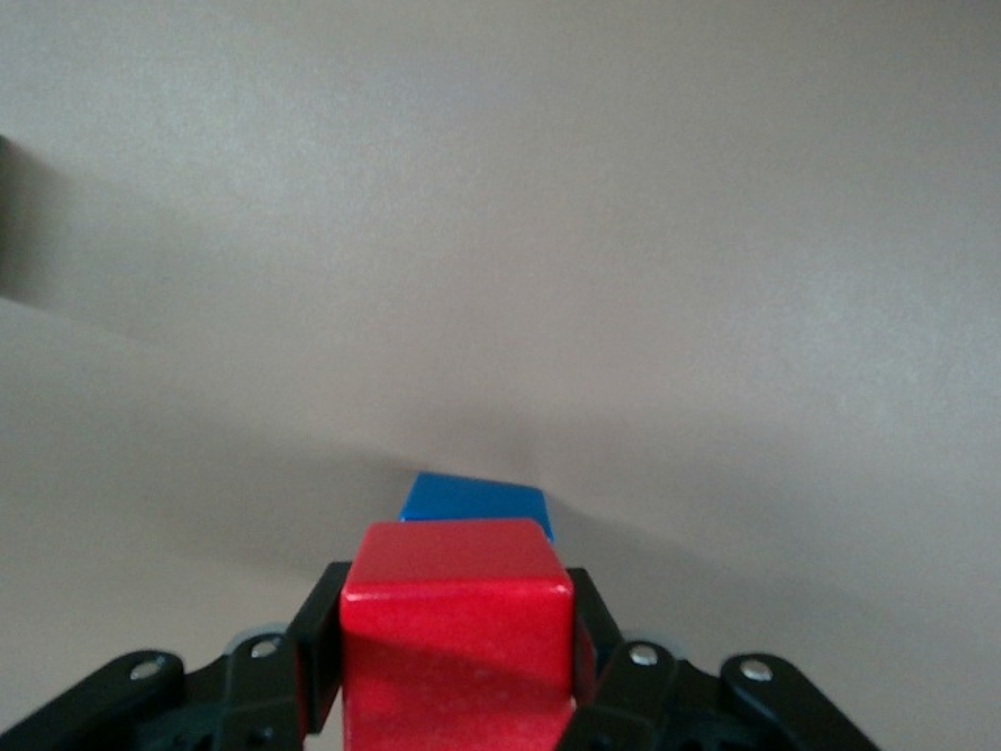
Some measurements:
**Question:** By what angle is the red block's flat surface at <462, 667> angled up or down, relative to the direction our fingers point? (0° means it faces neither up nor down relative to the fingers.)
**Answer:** down by 3 deg

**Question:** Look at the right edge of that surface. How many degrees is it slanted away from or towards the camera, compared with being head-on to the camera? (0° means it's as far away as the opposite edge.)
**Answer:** away by 2 deg

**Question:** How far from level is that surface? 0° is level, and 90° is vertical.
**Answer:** 5 deg

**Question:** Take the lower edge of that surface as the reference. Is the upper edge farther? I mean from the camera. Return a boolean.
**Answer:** false

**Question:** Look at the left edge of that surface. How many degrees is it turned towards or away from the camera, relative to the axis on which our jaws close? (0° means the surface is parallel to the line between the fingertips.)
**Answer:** towards by 5 deg

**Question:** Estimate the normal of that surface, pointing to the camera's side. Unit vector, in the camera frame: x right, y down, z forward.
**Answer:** [0.09, 0.16, -0.98]

